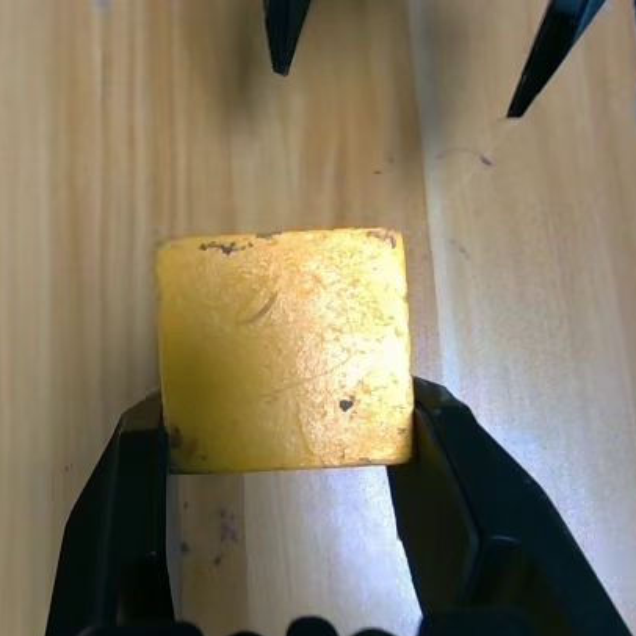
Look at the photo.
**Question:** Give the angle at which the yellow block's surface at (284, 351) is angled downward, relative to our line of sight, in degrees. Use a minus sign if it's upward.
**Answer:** -3

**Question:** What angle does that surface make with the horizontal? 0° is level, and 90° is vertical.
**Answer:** 7°.

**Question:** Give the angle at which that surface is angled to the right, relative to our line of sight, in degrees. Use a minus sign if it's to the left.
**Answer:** 4

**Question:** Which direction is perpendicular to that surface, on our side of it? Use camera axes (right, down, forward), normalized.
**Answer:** (0.12, -0.11, -0.99)

